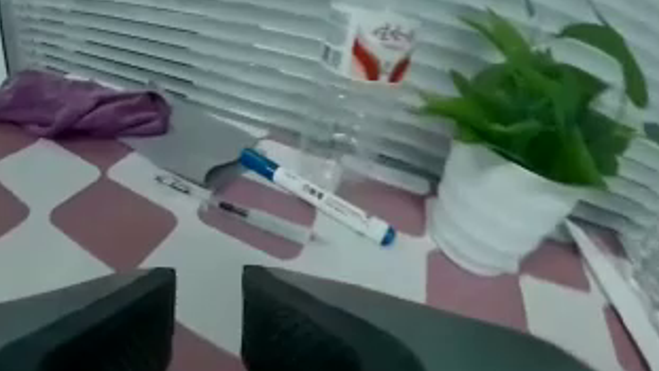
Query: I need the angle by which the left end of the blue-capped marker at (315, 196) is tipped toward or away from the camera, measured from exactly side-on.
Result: 14 deg away.
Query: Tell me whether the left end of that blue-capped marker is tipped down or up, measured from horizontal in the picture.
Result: Up.
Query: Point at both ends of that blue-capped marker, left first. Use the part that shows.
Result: (242, 153) and (394, 240)
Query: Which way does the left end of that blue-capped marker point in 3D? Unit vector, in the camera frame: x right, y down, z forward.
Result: (-0.86, -0.46, 0.21)
